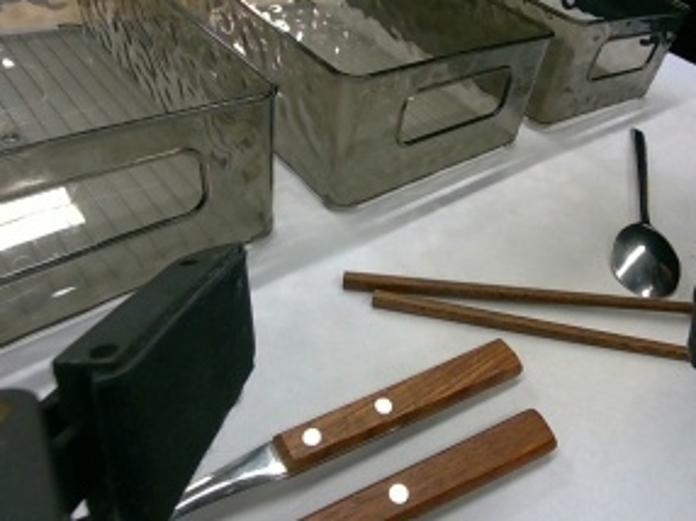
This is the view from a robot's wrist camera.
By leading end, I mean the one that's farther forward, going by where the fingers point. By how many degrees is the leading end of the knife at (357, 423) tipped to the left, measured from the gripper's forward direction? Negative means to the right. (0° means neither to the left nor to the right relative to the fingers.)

-58

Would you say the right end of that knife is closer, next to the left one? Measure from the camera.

No

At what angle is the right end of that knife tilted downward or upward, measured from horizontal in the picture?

24° up

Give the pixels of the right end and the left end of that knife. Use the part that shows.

(516, 353) and (171, 505)

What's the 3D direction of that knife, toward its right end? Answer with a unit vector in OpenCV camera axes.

x=0.91, y=-0.25, z=0.33

